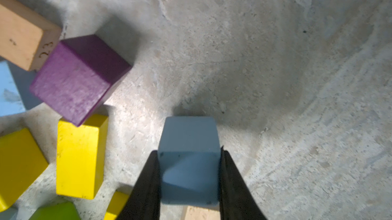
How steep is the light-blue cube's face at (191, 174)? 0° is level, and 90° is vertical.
7 degrees
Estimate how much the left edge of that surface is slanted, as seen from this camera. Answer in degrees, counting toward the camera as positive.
0
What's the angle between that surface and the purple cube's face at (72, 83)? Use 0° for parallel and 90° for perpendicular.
5 degrees
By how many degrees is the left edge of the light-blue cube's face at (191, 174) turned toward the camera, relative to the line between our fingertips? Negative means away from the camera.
-1
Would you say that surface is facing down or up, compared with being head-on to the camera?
Down
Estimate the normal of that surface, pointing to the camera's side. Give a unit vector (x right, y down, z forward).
(0.02, 0.36, -0.93)
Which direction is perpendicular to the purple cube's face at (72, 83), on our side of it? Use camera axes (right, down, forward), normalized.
(0.07, 0.43, -0.90)
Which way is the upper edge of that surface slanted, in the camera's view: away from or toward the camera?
Toward
